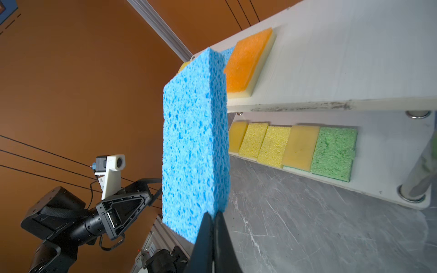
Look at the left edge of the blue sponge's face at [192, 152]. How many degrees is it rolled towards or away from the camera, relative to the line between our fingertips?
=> Away from the camera by 49 deg.
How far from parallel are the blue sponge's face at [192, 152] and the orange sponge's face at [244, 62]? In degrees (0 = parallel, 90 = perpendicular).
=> 24 deg.
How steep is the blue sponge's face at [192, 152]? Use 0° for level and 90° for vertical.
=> 24 deg.
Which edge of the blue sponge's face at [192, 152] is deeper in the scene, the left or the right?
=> The left edge.
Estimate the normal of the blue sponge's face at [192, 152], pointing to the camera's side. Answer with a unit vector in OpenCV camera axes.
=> x=-0.73, y=-0.07, z=-0.68
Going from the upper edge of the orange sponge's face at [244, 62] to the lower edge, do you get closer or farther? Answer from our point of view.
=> Closer.
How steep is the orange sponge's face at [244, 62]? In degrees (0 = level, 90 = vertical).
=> 1 deg.
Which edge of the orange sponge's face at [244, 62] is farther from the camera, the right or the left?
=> The left edge.
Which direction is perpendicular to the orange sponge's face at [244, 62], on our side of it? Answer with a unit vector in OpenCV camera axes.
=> x=-0.60, y=-0.46, z=-0.65
